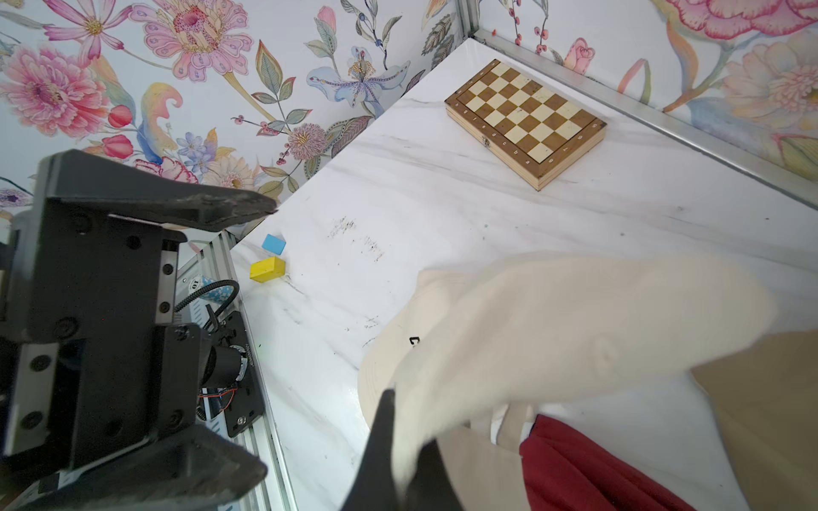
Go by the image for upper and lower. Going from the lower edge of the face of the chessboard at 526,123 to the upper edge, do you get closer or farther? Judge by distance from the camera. farther
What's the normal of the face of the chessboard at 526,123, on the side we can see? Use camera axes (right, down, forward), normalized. [-0.36, -0.36, -0.86]
